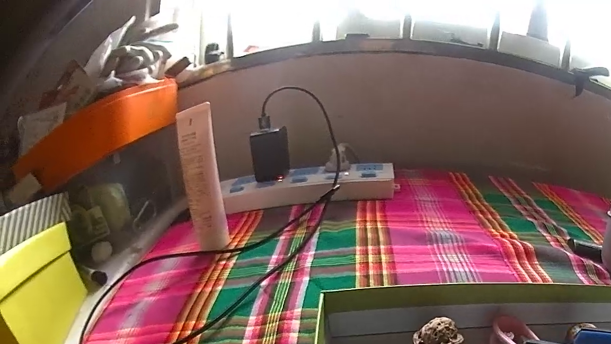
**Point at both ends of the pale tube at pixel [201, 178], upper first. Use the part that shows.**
[194, 105] and [215, 251]

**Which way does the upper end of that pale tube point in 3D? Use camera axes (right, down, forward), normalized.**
[-0.09, -0.98, -0.18]

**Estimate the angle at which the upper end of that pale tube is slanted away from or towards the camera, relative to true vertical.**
4° away

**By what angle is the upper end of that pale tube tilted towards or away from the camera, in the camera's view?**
8° towards

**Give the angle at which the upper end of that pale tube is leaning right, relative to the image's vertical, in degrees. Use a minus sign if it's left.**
-9

